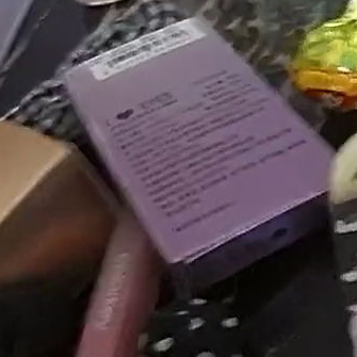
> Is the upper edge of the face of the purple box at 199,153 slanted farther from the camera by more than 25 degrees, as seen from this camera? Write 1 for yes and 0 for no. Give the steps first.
Normal (right, down, forward): x=-0.18, y=-0.69, z=-0.70
Result: 1
